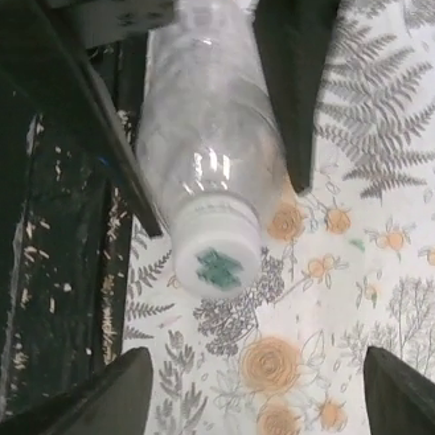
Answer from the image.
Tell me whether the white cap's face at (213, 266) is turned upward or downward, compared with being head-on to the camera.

Down

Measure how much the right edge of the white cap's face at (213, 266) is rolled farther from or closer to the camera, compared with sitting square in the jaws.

Farther by 5 degrees

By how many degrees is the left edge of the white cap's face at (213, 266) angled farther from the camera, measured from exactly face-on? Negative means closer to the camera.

-1

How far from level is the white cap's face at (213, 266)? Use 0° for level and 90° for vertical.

53 degrees

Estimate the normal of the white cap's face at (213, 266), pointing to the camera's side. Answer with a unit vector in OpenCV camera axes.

[0.02, 0.55, -0.84]

